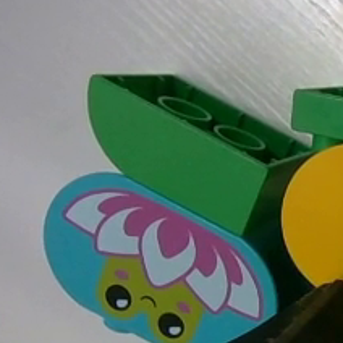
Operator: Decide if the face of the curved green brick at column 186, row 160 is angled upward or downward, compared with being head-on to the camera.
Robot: Down.
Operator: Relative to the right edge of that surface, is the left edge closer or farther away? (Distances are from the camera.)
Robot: Farther away.
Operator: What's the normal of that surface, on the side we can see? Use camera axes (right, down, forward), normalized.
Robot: [-0.53, 0.15, -0.83]
